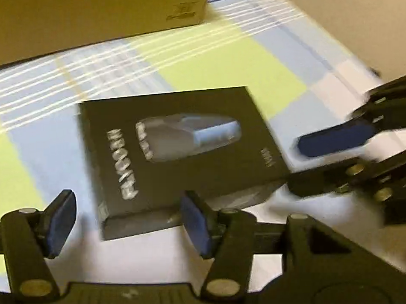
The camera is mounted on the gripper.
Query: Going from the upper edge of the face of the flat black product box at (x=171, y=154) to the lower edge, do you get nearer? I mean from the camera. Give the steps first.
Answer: Normal (right, down, forward): x=0.34, y=-0.47, z=-0.82
Result: Yes
